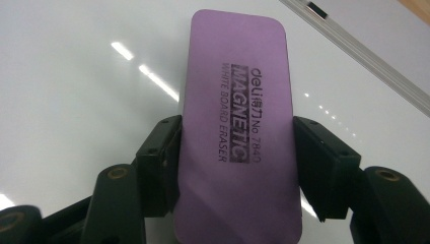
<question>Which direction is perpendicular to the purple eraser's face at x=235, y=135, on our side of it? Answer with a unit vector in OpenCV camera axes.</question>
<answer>x=0.08, y=-0.25, z=-0.97</answer>
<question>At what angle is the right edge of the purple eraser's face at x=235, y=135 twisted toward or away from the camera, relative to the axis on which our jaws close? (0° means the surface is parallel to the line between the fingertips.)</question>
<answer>Away from the camera by 4°</answer>
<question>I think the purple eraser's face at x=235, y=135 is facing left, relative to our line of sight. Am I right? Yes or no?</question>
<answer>No</answer>
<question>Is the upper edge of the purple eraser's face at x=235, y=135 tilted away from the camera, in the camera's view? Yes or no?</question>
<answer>Yes</answer>
